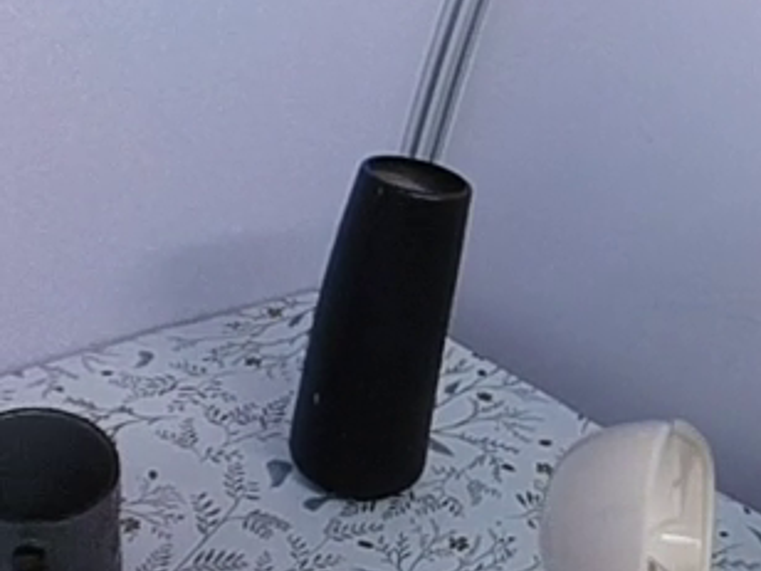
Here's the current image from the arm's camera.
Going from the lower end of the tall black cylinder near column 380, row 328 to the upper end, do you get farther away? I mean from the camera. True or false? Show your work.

Ends: upper column 423, row 161; lower column 348, row 497
Axis, lower to upper (right, down, forward): x=0.22, y=-0.91, z=-0.37
Result: false

